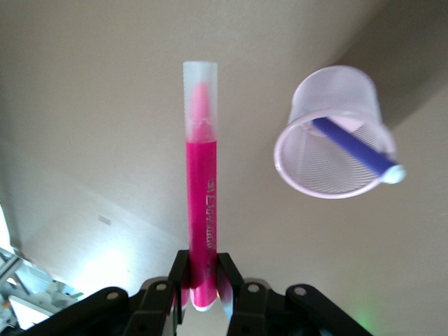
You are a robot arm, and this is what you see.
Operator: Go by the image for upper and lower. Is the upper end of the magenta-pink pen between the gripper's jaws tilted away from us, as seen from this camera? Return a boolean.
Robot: false
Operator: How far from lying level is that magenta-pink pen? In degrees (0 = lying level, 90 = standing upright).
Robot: 25°
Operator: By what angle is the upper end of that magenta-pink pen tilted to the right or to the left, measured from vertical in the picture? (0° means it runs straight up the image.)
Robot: left by 1°
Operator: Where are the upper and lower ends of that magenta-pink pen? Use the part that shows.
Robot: [199, 61] and [204, 311]
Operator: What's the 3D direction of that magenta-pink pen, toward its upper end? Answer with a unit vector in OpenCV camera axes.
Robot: (0.01, -0.96, -0.28)
